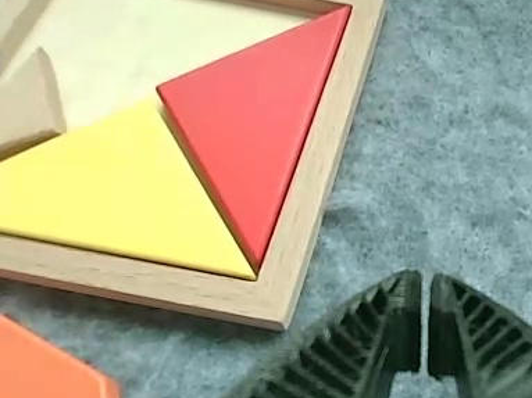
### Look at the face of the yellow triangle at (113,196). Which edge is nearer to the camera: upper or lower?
The lower edge

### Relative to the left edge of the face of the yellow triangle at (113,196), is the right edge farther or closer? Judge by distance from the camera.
Closer

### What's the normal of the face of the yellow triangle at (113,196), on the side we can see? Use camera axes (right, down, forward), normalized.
[-0.17, -0.46, -0.87]

